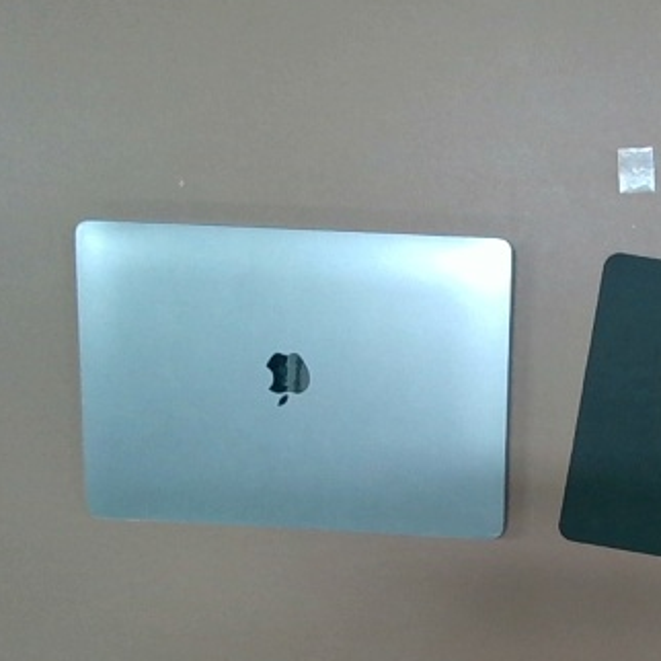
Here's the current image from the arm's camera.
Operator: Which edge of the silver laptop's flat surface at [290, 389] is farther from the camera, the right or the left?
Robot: left
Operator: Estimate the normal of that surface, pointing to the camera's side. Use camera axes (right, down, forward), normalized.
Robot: [-0.33, 0.05, -0.94]
